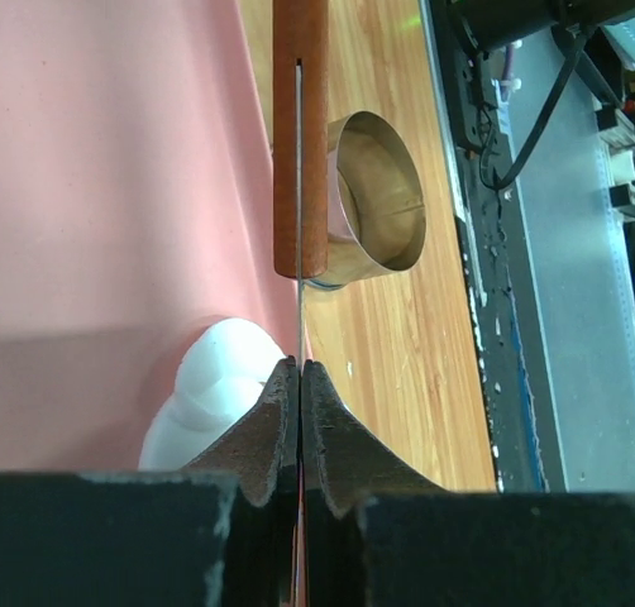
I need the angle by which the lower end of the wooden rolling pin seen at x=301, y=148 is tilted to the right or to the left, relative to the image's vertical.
Left by 2°.

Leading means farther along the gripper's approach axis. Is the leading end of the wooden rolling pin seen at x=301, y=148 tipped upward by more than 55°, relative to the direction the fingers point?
No.

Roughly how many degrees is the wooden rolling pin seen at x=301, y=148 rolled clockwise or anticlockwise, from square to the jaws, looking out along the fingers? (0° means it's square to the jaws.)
Clockwise by 1°.

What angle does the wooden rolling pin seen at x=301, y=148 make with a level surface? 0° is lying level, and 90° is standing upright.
14°.

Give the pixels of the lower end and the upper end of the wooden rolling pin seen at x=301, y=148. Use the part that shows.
x=297, y=278 and x=306, y=0

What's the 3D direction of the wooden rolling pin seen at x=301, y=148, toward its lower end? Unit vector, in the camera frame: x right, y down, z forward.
(-0.04, 0.99, 0.13)

